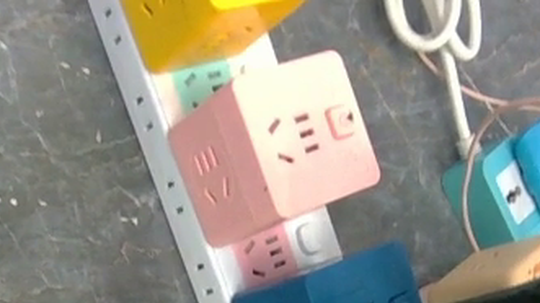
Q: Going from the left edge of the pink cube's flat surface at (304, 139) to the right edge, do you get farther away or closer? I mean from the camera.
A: Farther away
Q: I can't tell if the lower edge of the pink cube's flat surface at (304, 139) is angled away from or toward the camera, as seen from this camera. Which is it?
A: Toward
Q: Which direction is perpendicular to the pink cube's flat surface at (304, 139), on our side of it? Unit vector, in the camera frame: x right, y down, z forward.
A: (0.55, -0.30, -0.78)
